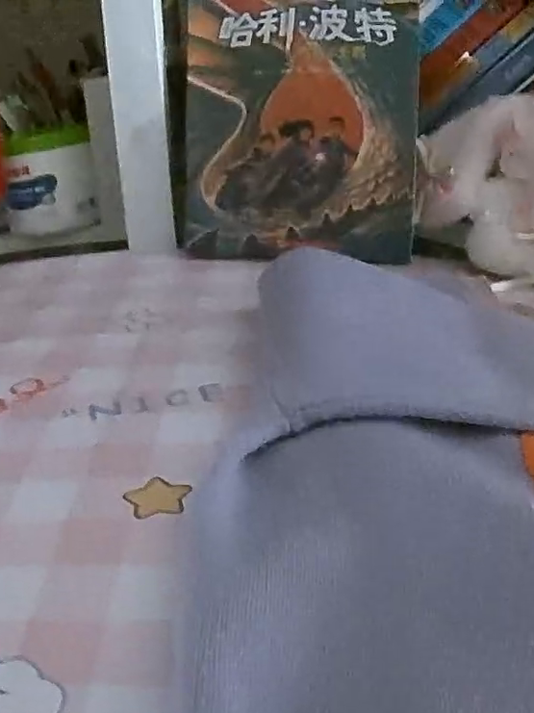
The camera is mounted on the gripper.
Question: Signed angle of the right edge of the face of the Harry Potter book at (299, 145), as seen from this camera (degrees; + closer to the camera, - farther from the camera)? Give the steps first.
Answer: Normal (right, down, forward): x=-0.31, y=0.15, z=-0.94
Result: 16

